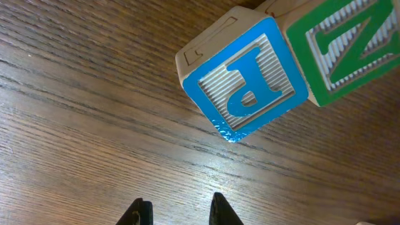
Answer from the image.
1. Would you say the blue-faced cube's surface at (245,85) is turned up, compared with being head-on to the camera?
no
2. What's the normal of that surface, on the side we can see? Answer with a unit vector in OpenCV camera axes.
[0.12, 0.47, -0.87]
